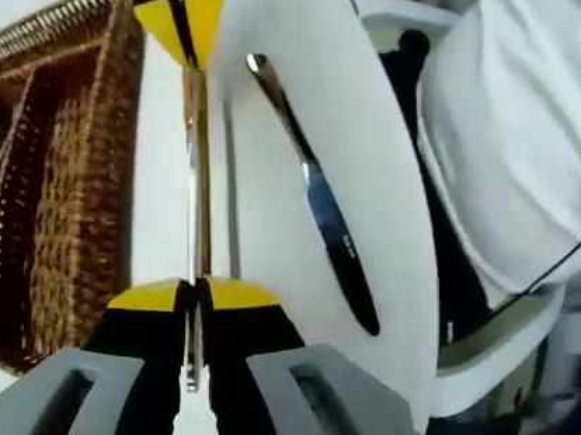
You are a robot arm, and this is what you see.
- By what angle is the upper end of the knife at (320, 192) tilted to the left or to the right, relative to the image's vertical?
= left by 22°
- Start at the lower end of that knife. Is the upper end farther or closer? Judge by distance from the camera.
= farther
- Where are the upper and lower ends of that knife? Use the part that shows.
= (252, 53) and (367, 338)
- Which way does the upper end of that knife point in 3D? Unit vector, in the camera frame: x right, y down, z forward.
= (-0.35, -0.92, 0.18)
